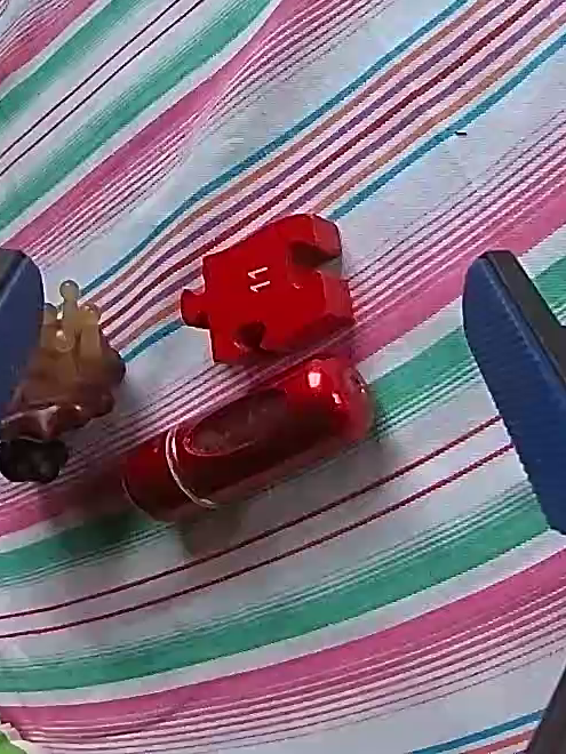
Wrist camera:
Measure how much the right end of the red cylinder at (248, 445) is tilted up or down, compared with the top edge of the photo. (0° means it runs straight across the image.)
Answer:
25 deg up
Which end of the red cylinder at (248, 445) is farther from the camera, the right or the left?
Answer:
left
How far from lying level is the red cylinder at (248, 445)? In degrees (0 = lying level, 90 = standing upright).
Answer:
4 deg
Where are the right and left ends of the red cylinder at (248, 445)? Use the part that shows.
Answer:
(364, 385) and (129, 497)
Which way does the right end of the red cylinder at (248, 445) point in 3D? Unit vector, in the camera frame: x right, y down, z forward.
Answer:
[0.81, -0.45, -0.37]
